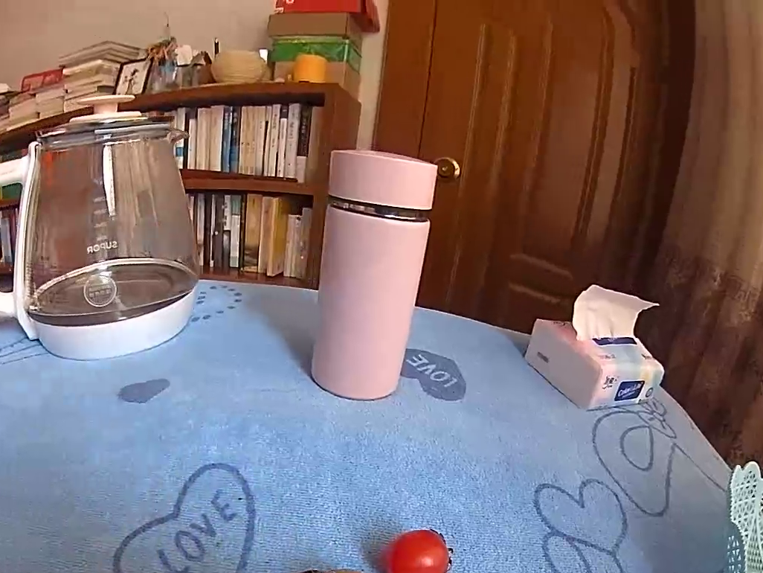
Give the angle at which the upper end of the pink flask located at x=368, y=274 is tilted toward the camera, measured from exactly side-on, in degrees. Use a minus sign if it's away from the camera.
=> 16
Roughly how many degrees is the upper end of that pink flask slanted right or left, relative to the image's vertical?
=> Right by 6 deg.
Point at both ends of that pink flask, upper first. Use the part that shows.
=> x=379, y=152 and x=355, y=398
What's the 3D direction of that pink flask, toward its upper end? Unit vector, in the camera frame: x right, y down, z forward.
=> [0.12, -0.95, -0.28]
